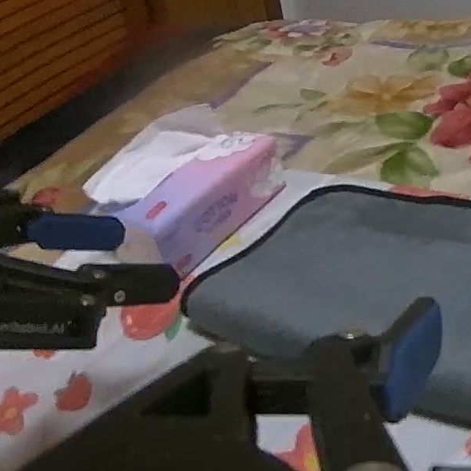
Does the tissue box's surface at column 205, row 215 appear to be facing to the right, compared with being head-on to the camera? Yes.
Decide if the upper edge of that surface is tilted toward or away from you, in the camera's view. Toward me.
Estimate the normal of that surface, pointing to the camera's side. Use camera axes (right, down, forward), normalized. [0.70, 0.21, -0.69]
